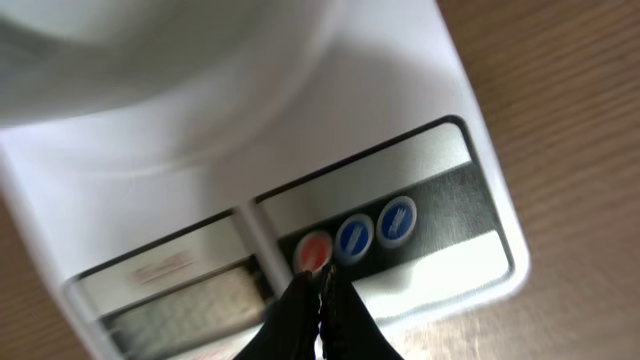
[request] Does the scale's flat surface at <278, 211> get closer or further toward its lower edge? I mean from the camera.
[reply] Further.
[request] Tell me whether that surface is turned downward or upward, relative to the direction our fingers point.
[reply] Up.
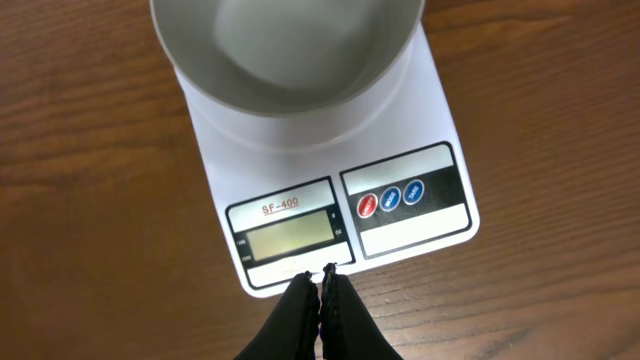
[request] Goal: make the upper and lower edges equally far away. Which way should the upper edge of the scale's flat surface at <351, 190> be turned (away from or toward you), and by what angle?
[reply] Turn it away from me by 5°.
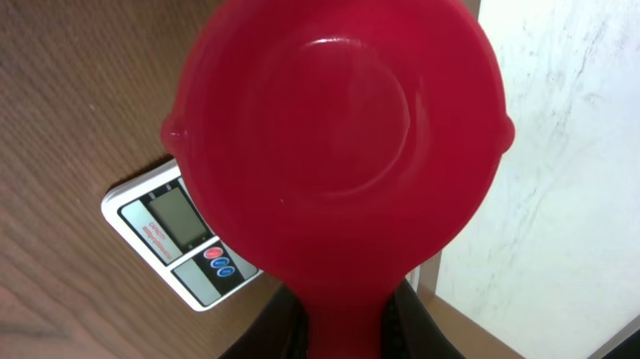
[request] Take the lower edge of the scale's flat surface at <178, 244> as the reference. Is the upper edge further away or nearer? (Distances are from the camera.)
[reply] Nearer.
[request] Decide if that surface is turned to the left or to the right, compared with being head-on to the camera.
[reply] Right.
